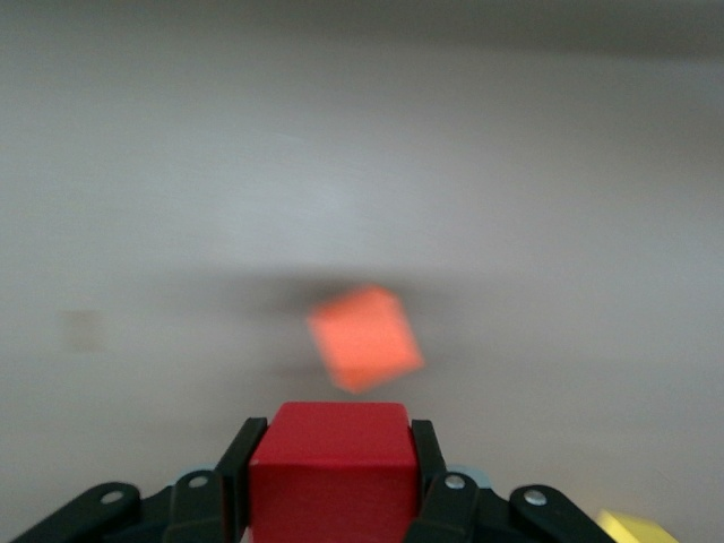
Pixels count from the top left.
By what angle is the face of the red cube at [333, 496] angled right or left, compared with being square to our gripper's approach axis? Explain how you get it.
Normal (right, down, forward): [-0.01, 0.05, -1.00]
Fingers: [0.01, -0.08, 1.00]
Result: 0 deg
